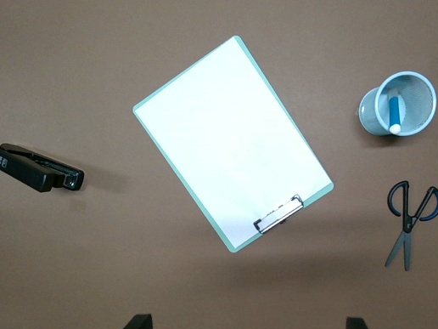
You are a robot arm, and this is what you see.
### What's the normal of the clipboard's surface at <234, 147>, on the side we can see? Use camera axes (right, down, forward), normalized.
x=-0.17, y=0.01, z=-0.99

